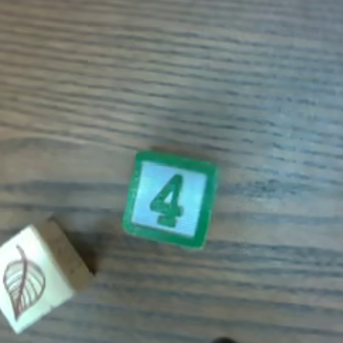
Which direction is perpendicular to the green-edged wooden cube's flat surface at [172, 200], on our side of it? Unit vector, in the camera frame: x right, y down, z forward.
(-0.09, -0.03, -1.00)
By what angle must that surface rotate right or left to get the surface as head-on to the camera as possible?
Turn it right by 5 degrees
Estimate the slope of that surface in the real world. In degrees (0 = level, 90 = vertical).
2 degrees
